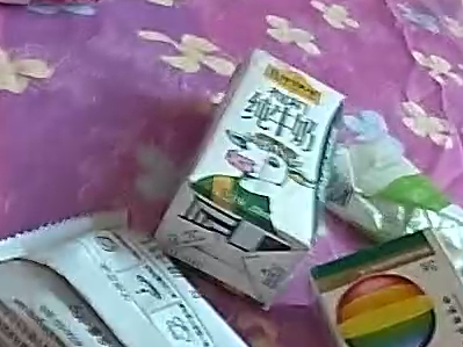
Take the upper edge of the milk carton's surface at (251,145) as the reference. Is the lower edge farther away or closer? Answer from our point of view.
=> closer
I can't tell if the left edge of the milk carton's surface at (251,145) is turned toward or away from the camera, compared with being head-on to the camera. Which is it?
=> toward
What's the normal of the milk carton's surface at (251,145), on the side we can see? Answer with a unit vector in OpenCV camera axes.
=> x=0.39, y=-0.72, z=-0.57
